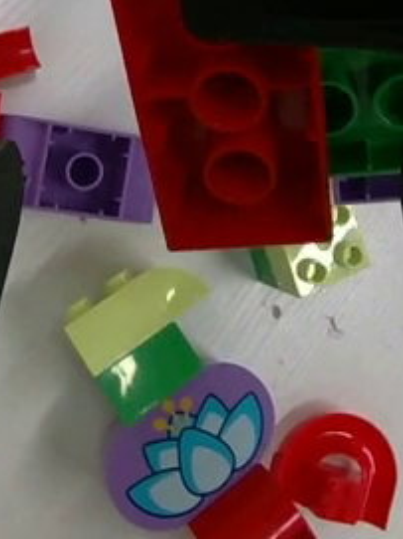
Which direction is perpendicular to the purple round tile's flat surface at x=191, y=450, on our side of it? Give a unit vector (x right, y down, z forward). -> x=0.17, y=-0.08, z=-0.98
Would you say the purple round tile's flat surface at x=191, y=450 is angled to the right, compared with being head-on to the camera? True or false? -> True
